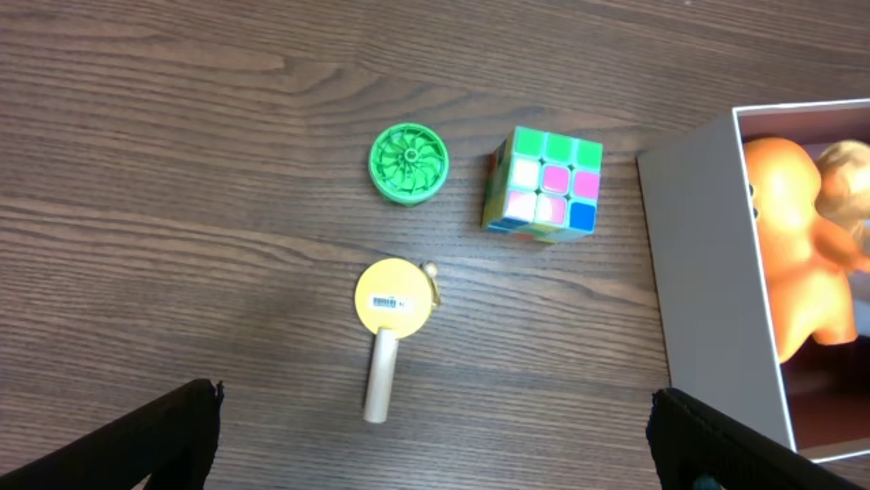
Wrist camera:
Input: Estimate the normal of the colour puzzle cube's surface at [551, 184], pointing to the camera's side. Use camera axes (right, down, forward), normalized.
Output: (0.13, -0.10, -0.99)
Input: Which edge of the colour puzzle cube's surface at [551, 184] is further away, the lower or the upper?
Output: upper
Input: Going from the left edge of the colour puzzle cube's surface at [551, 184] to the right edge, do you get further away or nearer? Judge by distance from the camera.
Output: further away
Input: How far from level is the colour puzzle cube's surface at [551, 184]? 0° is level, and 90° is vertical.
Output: 0°
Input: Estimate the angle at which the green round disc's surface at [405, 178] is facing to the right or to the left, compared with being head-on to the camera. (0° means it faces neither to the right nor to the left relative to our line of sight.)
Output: 4° right
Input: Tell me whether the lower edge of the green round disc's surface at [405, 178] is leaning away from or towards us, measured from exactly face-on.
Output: towards
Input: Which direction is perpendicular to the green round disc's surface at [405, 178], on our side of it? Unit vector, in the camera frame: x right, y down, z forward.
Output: (0.13, -0.11, -0.98)
